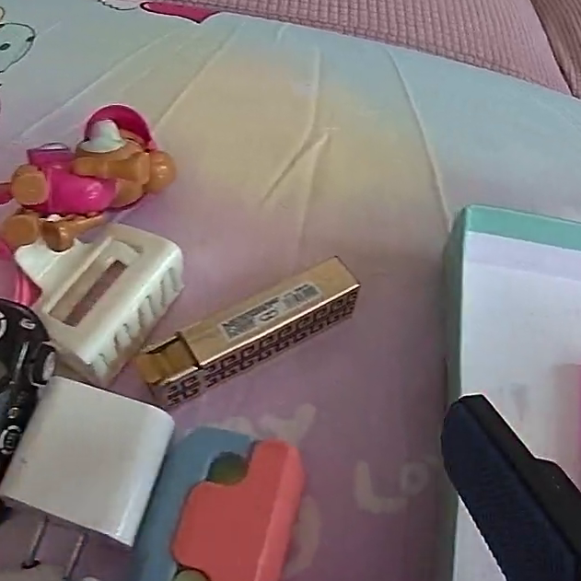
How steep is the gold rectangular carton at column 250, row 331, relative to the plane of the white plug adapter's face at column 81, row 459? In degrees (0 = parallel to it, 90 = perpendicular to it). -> 6 degrees
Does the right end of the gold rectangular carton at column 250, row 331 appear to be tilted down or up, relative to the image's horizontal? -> Up
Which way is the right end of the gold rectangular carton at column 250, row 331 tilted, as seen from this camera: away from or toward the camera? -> Away
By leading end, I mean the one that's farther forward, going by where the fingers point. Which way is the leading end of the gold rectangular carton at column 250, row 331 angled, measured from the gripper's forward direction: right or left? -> Right
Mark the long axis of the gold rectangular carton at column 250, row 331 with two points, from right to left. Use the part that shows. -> column 355, row 276 and column 143, row 384
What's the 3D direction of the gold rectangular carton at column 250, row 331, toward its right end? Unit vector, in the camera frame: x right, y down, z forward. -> (0.84, -0.42, 0.35)
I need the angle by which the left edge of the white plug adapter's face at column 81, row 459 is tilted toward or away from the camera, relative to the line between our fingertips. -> Toward by 3 degrees
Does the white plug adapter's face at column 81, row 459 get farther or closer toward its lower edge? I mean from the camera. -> Closer
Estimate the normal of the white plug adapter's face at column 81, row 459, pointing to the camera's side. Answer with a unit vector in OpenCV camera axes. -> (0.18, -0.56, -0.81)
